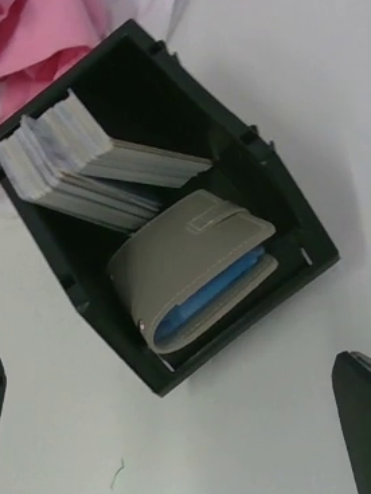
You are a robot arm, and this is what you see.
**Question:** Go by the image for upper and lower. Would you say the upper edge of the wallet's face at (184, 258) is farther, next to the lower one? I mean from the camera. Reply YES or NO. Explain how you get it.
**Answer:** Normal (right, down, forward): (-0.51, -0.72, -0.47)
Result: YES

